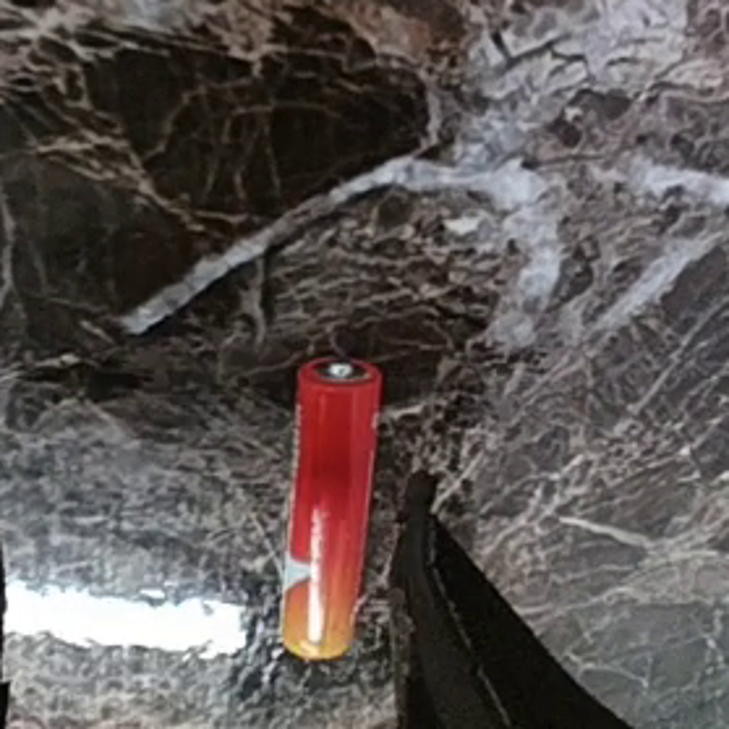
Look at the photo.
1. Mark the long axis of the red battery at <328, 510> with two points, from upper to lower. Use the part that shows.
<339, 360> and <315, 660>
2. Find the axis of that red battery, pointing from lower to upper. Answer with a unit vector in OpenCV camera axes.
x=0.05, y=-0.92, z=-0.38
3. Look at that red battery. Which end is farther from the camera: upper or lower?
lower
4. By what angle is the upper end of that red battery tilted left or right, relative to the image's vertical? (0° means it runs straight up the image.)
right by 5 deg
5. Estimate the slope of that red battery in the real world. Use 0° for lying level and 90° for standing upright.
0 deg
